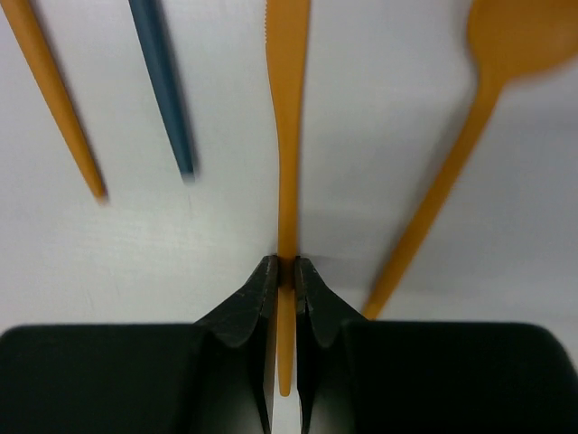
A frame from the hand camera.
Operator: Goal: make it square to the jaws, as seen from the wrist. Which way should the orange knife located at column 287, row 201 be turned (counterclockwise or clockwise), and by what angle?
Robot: turn it counterclockwise by 1 degree
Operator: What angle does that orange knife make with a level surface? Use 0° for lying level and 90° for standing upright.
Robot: 1 degree
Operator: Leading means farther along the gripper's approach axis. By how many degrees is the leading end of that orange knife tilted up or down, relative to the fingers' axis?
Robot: up by 61 degrees
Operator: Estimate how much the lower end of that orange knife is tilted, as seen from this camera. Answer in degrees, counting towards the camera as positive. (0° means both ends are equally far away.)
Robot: -23
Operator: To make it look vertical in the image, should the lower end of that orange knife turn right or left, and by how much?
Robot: 0 degrees
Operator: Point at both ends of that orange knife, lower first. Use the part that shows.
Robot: column 286, row 395 and column 288, row 0
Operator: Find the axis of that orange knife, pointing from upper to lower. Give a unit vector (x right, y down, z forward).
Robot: (0.00, 0.94, 0.34)
